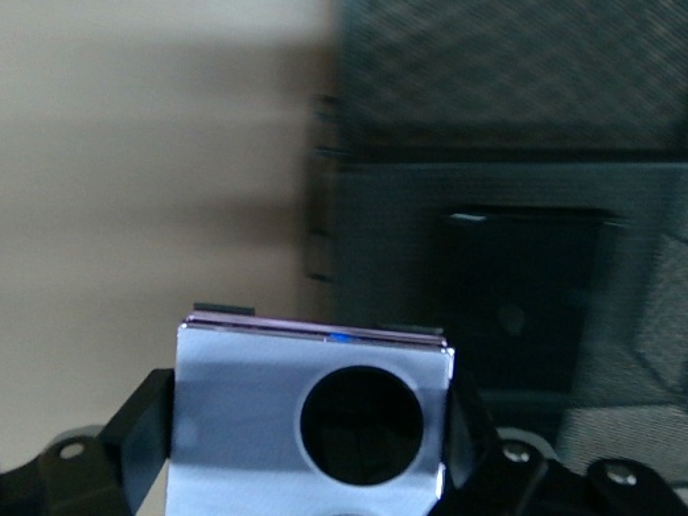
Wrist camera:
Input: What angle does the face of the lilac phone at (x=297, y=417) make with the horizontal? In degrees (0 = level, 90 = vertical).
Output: 18 degrees
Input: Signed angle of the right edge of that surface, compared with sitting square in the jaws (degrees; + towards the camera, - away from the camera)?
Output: 2
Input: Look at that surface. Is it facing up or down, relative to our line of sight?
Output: down
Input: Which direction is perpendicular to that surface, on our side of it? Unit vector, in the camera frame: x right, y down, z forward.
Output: x=-0.04, y=0.15, z=-0.99
